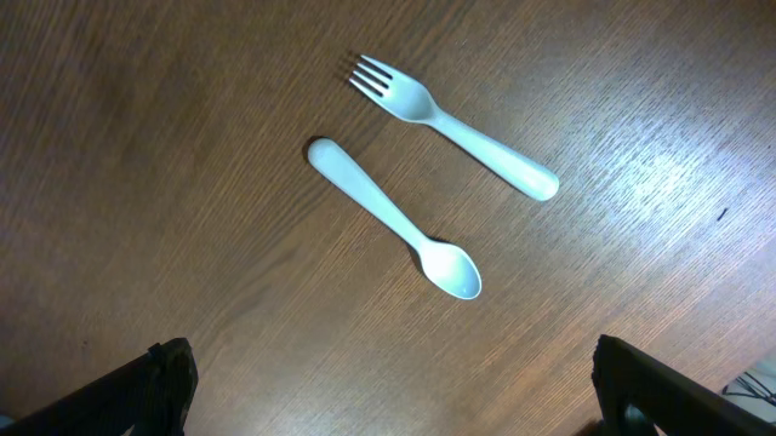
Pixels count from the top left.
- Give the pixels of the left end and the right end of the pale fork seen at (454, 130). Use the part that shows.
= (355, 67) and (554, 194)
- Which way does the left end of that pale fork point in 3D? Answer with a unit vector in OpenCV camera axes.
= x=-0.85, y=-0.48, z=-0.20
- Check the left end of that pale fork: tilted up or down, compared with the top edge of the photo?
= Up.
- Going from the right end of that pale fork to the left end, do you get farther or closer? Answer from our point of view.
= Closer.
